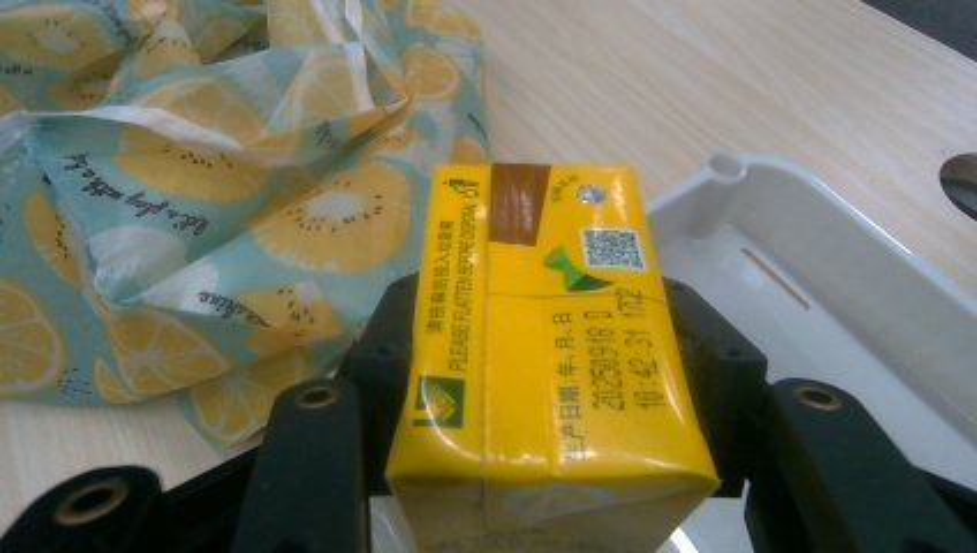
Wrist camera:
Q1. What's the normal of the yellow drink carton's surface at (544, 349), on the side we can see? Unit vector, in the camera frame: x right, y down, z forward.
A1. (-0.02, -0.57, -0.82)

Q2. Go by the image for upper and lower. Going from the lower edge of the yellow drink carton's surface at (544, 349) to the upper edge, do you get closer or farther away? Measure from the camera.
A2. Farther away

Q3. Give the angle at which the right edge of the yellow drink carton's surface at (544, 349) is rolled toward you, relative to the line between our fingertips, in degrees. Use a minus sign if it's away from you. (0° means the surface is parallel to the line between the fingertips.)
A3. 2

